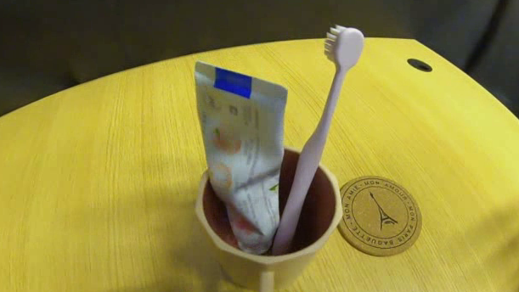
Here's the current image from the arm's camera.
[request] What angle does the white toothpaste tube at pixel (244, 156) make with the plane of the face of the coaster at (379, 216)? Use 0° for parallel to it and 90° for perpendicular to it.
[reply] 73°.
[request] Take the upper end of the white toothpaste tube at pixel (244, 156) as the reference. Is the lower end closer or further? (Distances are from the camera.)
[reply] Further.
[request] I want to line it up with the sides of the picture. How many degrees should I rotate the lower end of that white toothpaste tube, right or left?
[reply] Turn it 7° left.
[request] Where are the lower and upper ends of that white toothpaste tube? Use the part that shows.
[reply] (256, 254) and (232, 58)
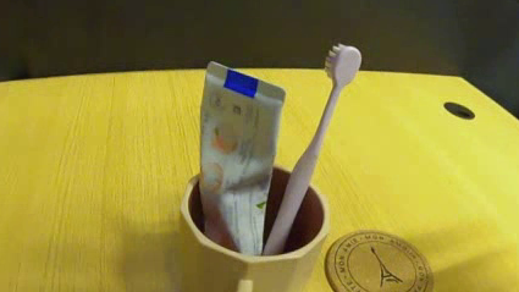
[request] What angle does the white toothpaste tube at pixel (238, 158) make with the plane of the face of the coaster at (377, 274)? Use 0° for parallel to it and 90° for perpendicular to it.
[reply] 73°.
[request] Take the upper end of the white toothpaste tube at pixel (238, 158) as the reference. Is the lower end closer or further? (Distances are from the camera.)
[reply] Further.
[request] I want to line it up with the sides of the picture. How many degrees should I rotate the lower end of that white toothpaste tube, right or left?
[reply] Turn it 3° right.
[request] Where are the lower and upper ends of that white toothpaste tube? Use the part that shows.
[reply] (233, 254) and (243, 63)
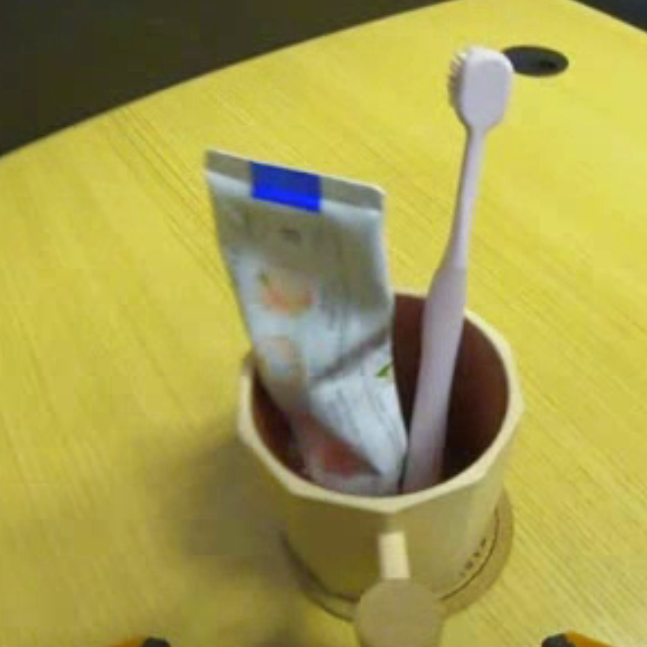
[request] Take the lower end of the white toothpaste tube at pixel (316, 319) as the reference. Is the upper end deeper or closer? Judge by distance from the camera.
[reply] Closer.
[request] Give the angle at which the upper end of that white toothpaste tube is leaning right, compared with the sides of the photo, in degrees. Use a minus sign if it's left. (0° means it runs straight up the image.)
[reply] -16
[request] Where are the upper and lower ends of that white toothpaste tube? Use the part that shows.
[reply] (266, 139) and (367, 499)
